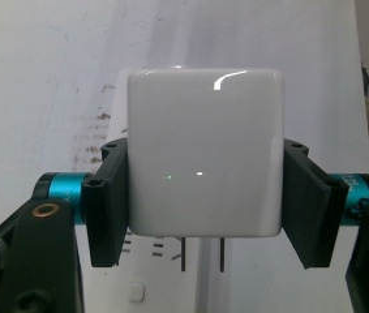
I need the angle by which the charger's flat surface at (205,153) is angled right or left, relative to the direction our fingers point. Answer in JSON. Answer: {"direction": "left", "degrees": 4}
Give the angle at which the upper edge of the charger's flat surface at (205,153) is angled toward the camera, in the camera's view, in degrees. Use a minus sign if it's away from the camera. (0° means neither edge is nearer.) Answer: 7
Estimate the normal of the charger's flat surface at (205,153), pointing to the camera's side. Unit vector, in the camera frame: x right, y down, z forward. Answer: (-0.04, 0.13, -0.99)
